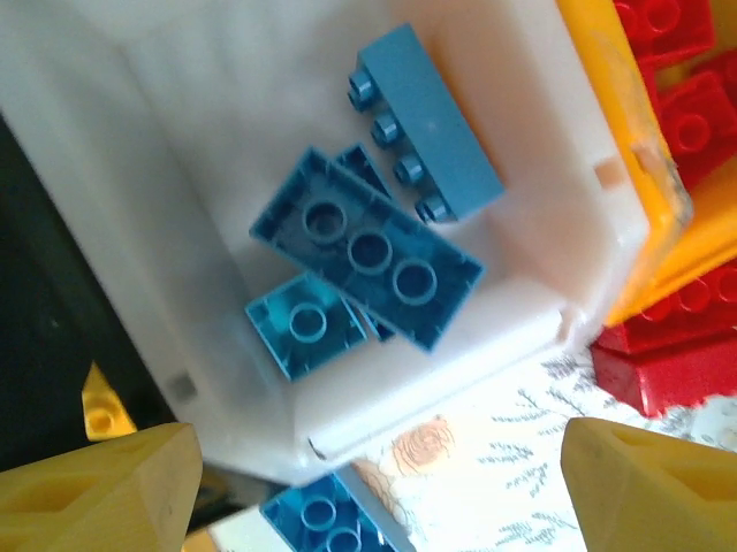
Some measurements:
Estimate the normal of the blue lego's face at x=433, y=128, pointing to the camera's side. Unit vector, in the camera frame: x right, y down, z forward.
x=0.04, y=0.10, z=-0.99
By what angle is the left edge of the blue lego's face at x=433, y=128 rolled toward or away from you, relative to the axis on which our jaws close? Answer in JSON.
{"direction": "toward", "degrees": 4}
